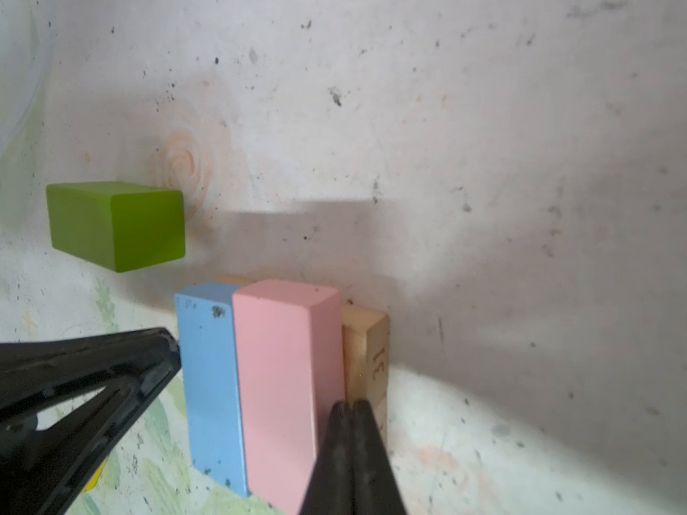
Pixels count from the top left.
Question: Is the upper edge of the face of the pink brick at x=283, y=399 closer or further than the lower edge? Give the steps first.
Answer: Normal (right, down, forward): [-0.51, 0.21, -0.83]
Result: closer

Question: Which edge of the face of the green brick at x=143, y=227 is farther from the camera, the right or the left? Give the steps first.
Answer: Normal (right, down, forward): [0.83, 0.16, -0.53]
Result: right

